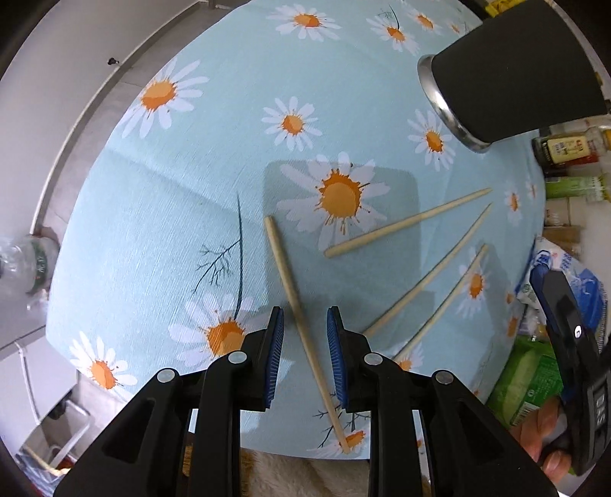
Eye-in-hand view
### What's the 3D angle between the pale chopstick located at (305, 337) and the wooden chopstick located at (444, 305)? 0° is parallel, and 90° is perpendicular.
69°

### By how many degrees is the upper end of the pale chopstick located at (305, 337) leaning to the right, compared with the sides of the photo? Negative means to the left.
-19

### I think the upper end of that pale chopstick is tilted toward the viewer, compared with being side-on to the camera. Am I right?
yes

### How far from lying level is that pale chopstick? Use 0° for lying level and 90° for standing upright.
0°

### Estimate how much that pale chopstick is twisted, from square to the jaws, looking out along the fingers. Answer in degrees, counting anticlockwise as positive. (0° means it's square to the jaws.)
17

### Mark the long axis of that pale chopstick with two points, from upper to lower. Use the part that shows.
(268, 216) and (347, 453)

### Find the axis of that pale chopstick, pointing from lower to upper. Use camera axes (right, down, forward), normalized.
[-0.28, -0.96, -0.08]

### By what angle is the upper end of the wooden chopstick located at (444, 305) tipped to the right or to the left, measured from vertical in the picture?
38° right

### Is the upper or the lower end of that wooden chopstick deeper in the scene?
upper

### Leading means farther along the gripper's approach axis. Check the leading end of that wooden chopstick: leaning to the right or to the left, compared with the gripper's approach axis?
right

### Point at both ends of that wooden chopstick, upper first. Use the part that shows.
(486, 244) and (395, 360)

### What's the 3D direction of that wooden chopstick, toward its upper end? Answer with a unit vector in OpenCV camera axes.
[0.76, -0.62, 0.20]

